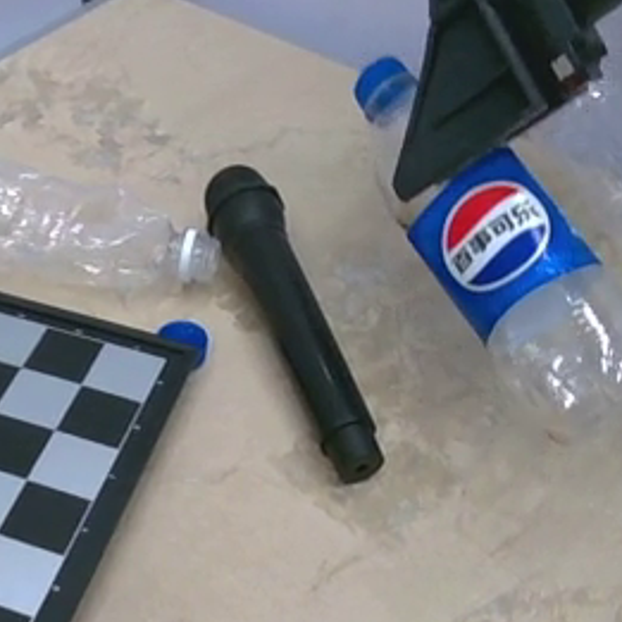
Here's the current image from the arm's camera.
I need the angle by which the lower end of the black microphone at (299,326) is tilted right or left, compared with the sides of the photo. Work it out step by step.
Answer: Ends: lower (368,477); upper (226,167)
Result: 24° right
